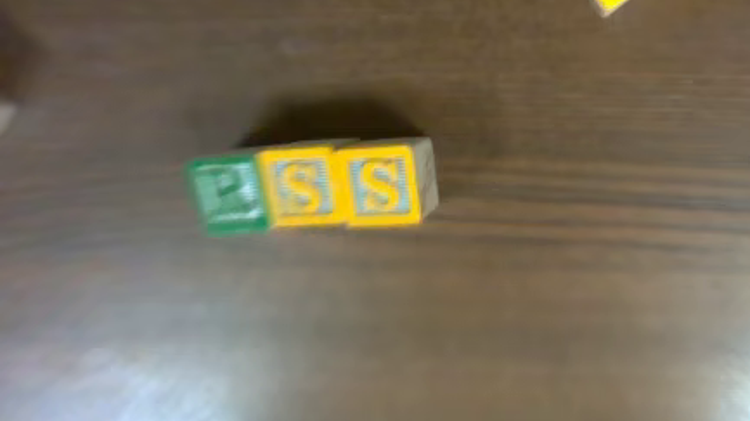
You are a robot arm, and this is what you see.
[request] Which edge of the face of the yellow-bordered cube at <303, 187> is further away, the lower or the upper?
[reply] The lower edge
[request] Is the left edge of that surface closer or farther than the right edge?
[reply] Farther
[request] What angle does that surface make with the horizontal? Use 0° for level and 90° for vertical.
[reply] 1 degree
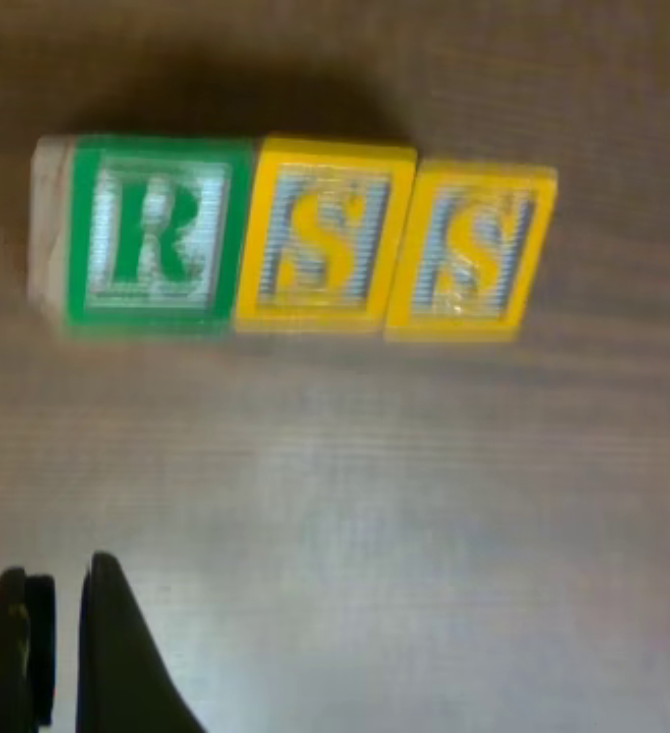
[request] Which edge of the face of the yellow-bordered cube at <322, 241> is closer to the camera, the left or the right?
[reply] The left edge
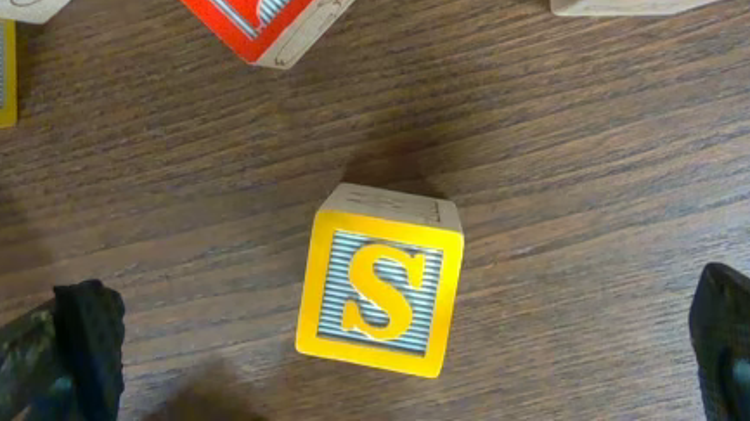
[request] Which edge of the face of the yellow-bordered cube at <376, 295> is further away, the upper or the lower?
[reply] The lower edge
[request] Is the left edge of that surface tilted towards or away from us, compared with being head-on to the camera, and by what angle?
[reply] 5 degrees away from us
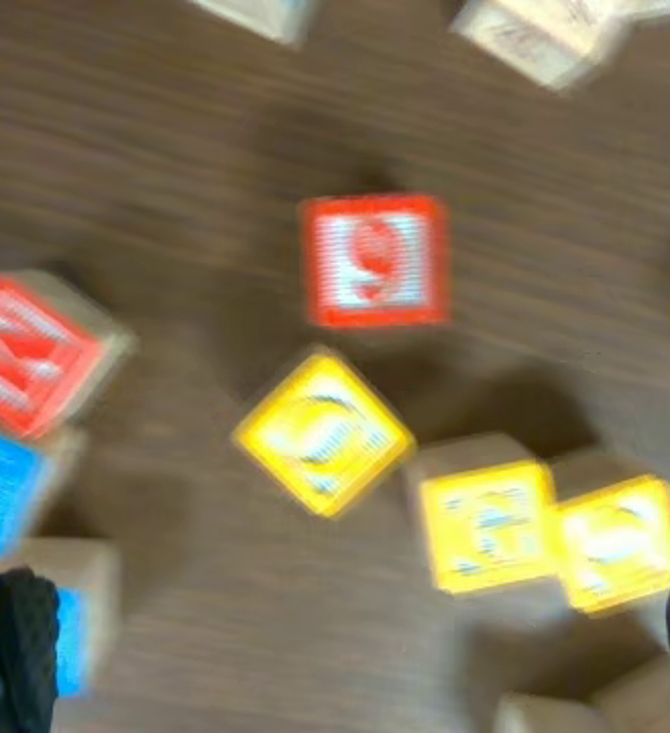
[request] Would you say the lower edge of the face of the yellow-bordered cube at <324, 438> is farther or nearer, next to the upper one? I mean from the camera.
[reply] Farther
